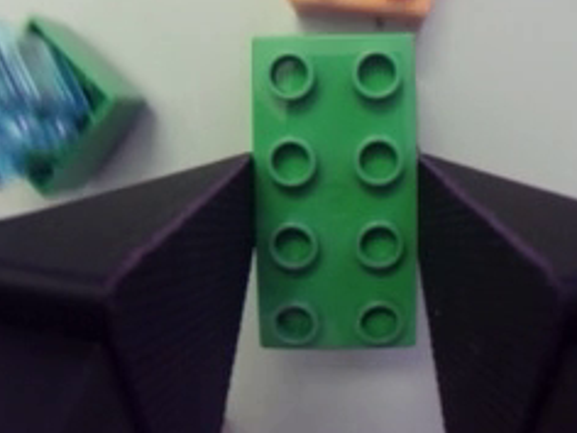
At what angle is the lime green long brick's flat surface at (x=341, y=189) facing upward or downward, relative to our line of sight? Down by 7 degrees.
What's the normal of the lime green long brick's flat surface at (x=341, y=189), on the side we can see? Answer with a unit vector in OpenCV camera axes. (-0.13, 0.18, -0.98)
